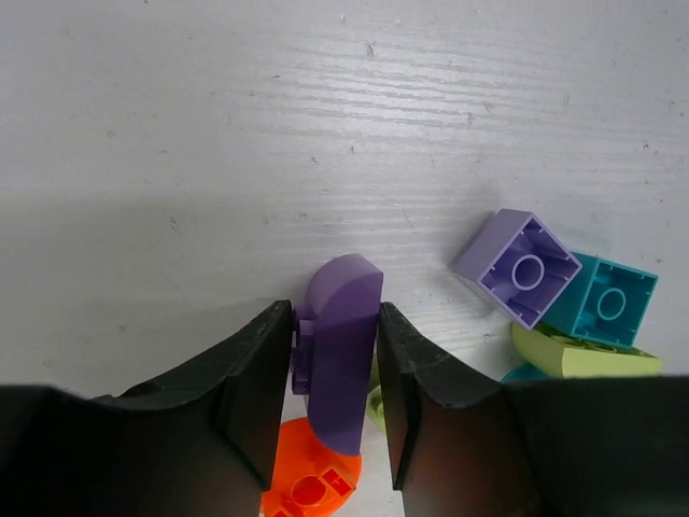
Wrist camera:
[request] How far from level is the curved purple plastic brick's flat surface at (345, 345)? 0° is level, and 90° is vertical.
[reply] 4°
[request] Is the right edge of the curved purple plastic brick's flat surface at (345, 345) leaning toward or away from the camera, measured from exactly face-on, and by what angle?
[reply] 11° away
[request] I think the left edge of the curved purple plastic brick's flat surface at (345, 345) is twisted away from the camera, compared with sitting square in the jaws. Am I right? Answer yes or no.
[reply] no
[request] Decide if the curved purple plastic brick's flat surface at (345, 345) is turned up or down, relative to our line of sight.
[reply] down
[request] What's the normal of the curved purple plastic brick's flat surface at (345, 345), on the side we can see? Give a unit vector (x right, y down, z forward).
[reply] x=0.18, y=0.14, z=-0.97
